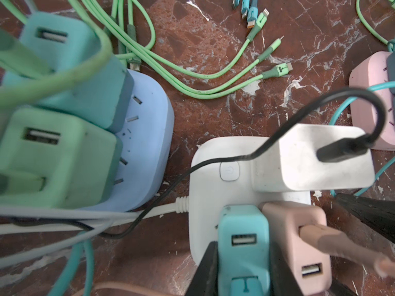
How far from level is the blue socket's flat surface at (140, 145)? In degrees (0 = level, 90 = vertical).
4°
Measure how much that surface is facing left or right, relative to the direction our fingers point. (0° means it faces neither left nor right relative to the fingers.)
right by 19°
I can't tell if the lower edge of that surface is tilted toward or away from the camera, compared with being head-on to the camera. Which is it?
toward
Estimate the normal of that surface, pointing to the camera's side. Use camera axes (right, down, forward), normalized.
[0.01, -0.14, -0.99]
